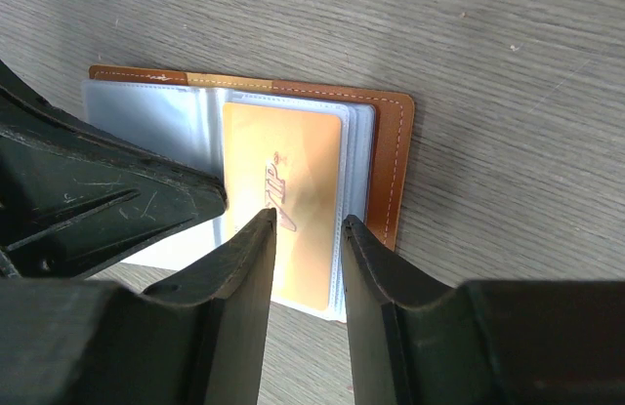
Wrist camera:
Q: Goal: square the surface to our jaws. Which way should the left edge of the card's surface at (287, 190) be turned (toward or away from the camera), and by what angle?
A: turn it 24 degrees toward the camera
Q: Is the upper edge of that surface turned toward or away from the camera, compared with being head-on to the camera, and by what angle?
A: 19 degrees toward the camera
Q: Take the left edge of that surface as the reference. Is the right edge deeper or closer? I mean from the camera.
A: closer
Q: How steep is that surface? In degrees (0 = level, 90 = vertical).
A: 1 degree
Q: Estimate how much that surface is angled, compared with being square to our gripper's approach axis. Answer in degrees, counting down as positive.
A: -34
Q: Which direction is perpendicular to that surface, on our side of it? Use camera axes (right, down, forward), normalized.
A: [-0.41, 0.32, -0.86]
